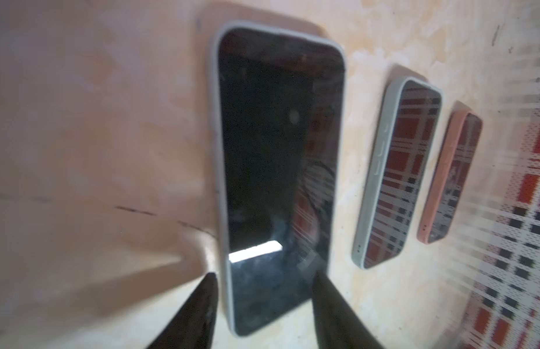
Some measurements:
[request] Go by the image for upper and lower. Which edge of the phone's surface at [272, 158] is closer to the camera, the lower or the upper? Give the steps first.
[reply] Normal (right, down, forward): x=0.52, y=0.24, z=-0.82
Result: upper
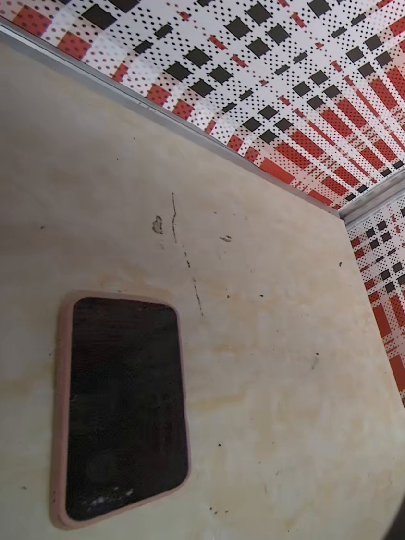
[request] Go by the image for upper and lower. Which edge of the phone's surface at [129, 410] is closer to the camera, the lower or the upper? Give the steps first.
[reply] Normal (right, down, forward): x=0.57, y=-0.44, z=-0.70
Result: lower
